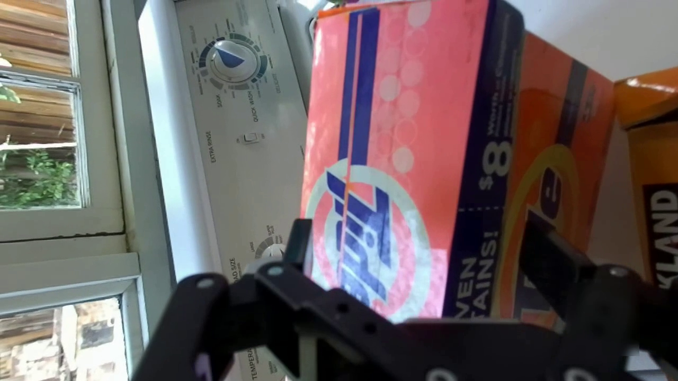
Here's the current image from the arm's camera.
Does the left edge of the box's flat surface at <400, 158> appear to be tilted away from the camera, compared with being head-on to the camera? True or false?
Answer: True.
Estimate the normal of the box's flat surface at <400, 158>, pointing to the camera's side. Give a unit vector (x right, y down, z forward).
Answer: [-0.74, 0.05, -0.67]
